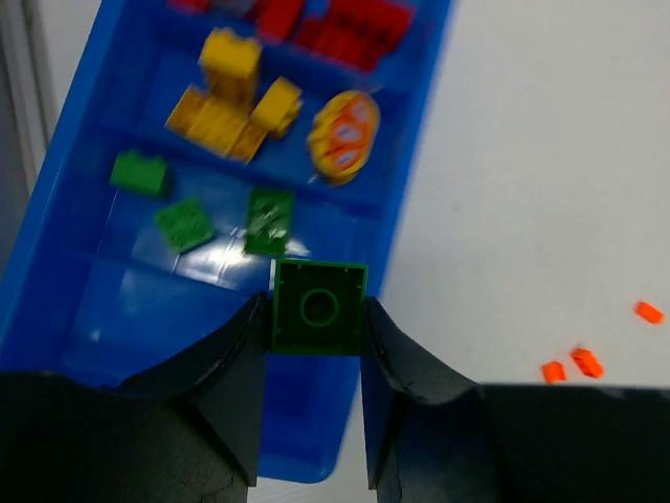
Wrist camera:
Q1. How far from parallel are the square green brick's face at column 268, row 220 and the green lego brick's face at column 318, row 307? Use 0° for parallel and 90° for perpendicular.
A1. 2 degrees

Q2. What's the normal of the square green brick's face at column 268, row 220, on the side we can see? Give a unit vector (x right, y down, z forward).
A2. (0.18, -0.04, -0.98)

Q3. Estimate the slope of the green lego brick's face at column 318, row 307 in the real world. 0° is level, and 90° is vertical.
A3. 3 degrees

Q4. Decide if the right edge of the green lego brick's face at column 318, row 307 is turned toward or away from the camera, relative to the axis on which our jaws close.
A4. away

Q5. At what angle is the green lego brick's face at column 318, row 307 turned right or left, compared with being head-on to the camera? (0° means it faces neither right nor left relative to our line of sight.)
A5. 6 degrees right

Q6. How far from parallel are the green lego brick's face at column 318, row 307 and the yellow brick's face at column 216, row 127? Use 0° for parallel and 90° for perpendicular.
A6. 2 degrees

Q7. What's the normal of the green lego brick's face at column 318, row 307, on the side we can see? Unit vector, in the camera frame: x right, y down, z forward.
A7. (0.15, -0.03, -0.99)

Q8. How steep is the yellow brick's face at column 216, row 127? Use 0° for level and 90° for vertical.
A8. 4 degrees

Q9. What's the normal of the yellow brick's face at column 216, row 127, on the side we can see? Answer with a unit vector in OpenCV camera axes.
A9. (0.16, 0.00, -0.99)

